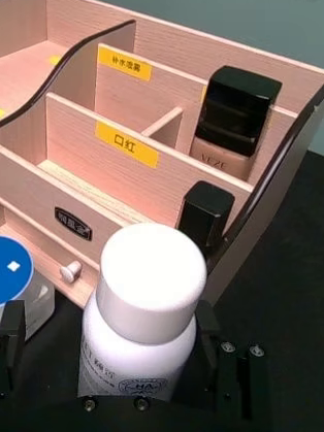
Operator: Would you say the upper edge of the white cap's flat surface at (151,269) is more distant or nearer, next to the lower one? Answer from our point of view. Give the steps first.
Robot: Normal (right, down, forward): [0.13, -0.57, -0.81]
Result: More distant.
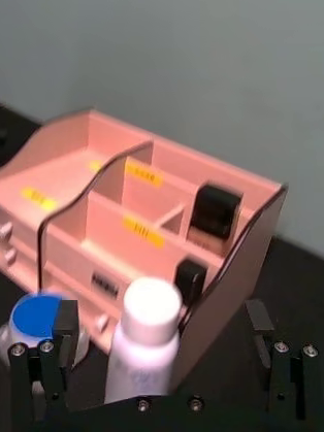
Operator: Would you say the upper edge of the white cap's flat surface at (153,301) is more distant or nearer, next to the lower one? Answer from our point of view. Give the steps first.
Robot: Normal (right, down, forward): [0.09, -0.72, -0.69]
Result: More distant.
